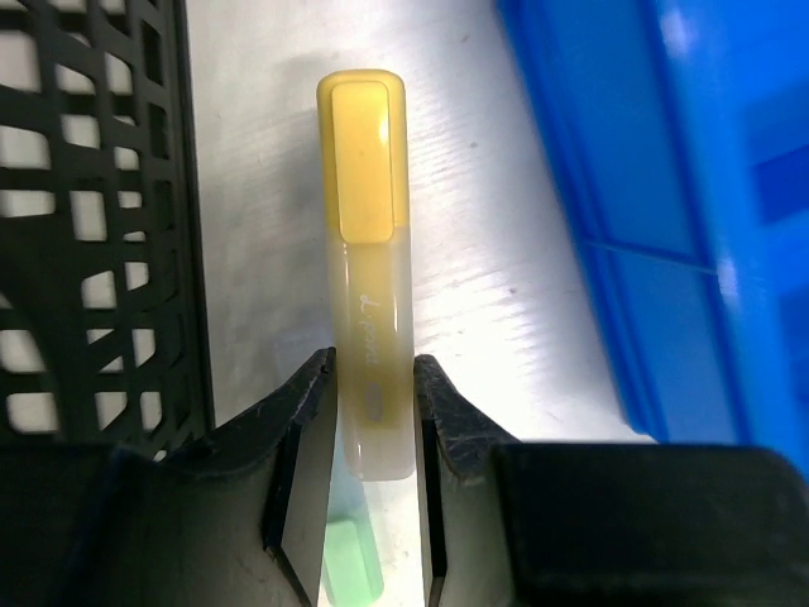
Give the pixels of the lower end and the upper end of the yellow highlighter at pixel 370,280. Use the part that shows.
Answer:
378,480 and 361,70
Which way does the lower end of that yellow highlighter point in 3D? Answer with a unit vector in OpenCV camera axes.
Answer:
[0.02, 0.95, 0.31]
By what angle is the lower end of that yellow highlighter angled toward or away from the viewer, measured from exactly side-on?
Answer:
18° away
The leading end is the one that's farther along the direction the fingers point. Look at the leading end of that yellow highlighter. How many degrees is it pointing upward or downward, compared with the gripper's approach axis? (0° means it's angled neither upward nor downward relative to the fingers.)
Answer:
58° up
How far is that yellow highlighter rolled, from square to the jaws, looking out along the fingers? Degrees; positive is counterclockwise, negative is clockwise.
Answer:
1
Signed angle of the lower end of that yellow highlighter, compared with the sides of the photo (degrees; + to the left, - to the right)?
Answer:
-2
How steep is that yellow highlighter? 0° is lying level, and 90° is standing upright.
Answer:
5°
